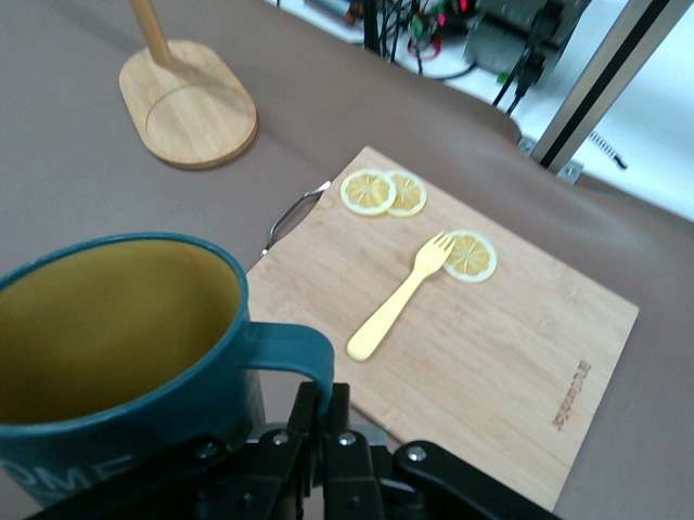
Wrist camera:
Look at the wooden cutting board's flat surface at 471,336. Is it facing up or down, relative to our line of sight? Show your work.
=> Normal (right, down, forward): [0.04, -0.44, -0.90]
Result: Up
